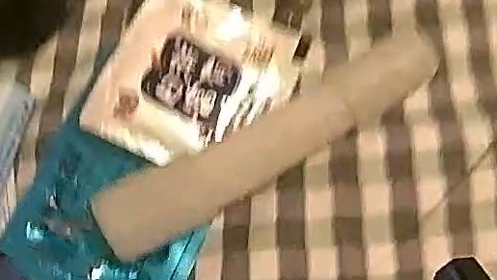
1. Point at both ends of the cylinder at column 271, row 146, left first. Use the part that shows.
column 106, row 241 and column 434, row 46
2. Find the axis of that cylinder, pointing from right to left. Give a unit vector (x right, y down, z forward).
x=-0.85, y=0.49, z=-0.20
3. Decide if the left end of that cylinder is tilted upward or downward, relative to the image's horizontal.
Down
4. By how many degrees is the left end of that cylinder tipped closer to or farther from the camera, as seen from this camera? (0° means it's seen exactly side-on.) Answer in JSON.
{"direction": "closer", "degrees": 15}
